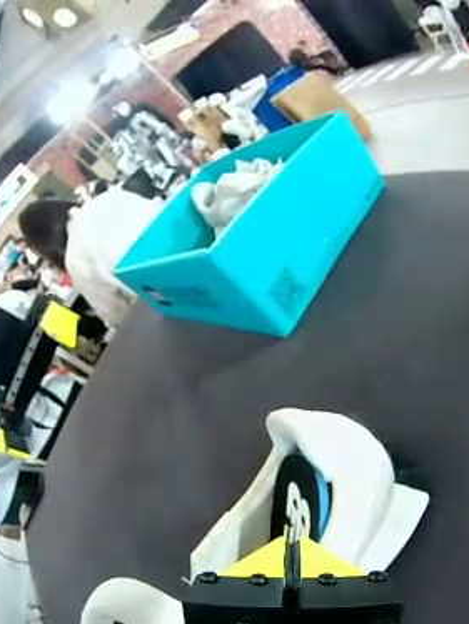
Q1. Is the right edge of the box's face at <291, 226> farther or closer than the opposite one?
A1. Farther

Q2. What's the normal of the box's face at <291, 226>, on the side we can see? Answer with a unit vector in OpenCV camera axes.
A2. (0.56, 0.07, -0.83)

